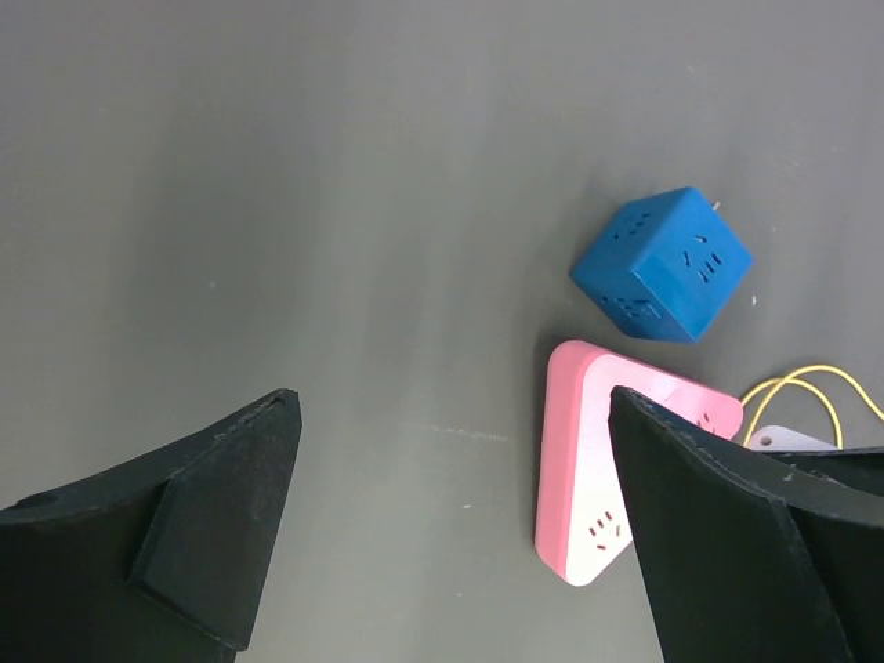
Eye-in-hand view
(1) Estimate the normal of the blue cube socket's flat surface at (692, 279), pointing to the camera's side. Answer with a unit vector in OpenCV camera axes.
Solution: [0.30, 0.05, -0.95]
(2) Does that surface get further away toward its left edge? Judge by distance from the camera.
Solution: No.
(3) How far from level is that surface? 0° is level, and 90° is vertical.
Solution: 1°.
